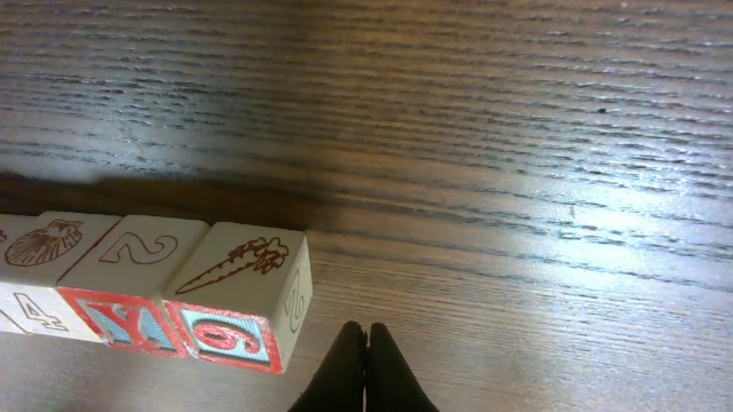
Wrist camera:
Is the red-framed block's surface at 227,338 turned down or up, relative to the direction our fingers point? down
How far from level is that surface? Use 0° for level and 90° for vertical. 1 degree
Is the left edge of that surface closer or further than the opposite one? further
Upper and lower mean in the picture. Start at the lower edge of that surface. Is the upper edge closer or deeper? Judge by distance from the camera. closer
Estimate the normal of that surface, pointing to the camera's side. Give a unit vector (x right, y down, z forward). (-0.17, 0.61, -0.78)
